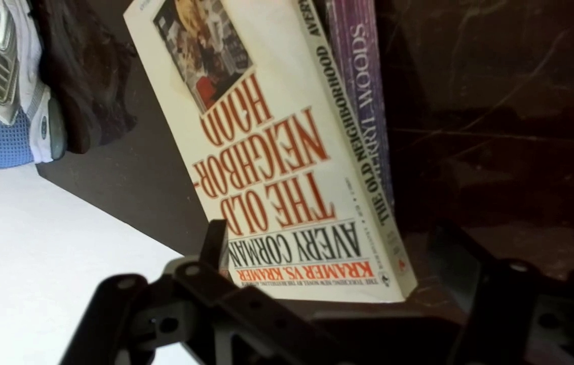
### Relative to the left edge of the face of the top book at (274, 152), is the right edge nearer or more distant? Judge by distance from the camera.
Nearer.

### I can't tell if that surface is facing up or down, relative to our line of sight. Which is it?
Down.

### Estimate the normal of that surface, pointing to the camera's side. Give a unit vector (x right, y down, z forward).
[-0.62, 0.29, -0.73]

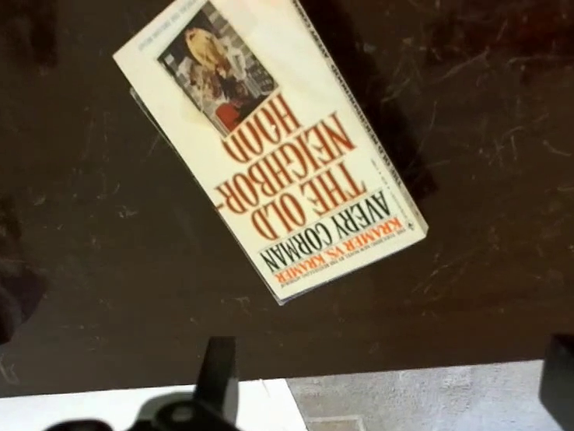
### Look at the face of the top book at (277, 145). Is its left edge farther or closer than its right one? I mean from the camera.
Farther.

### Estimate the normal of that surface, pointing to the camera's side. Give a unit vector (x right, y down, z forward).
[-0.32, 0.36, -0.88]

